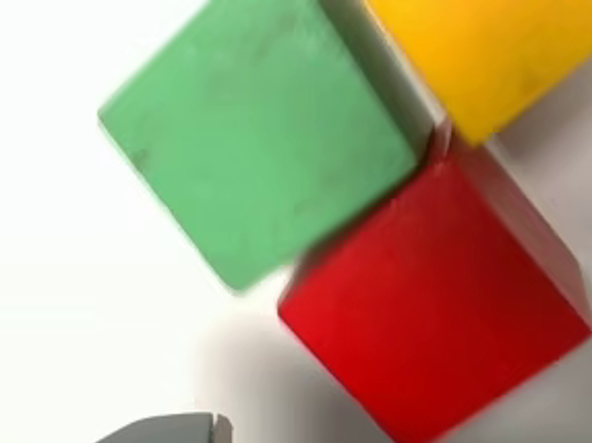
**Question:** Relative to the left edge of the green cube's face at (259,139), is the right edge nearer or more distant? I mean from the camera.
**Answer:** nearer

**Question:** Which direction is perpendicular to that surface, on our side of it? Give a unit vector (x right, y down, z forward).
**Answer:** (-0.17, 0.25, -0.95)

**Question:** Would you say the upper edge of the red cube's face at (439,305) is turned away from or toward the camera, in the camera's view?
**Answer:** toward

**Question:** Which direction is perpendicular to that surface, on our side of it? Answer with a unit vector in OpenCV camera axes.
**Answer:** (-0.17, 0.23, -0.96)

